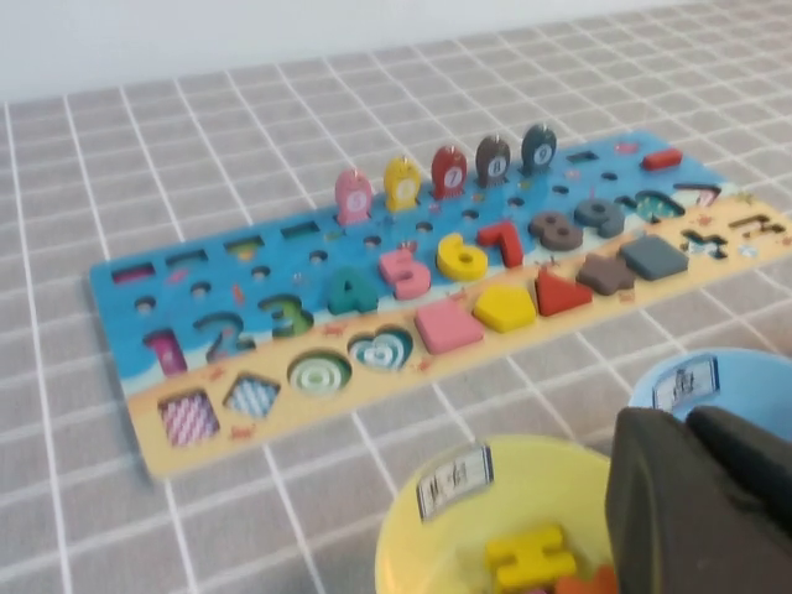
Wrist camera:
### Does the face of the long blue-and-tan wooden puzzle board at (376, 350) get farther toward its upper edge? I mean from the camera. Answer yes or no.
yes

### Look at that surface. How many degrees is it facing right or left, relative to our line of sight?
0°

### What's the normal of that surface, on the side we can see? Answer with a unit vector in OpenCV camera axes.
[0.01, -0.76, -0.65]

